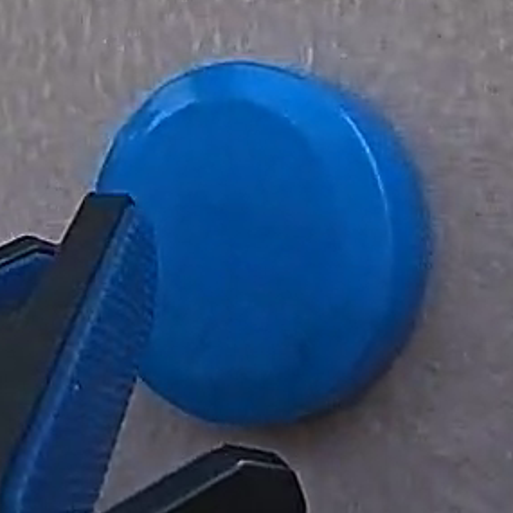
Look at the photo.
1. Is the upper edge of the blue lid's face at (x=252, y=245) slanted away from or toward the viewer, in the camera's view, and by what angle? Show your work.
Normal (right, down, forward): (-0.53, 0.02, -0.85)
Result: 1 degree toward
